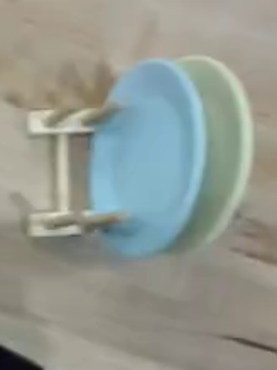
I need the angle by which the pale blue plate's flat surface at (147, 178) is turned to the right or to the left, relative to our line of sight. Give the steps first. Normal (right, down, forward): x=-0.84, y=-0.10, z=-0.53
Result: 57 degrees to the left.
